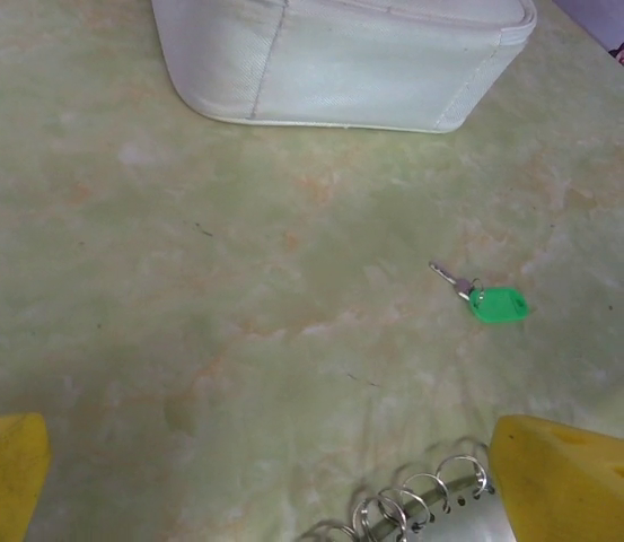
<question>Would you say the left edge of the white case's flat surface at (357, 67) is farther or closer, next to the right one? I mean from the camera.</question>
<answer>Closer</answer>
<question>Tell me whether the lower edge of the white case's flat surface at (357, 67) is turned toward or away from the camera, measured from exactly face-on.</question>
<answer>Away from the camera</answer>
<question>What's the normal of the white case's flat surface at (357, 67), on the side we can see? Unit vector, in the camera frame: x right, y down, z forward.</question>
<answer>x=0.26, y=0.86, z=-0.44</answer>
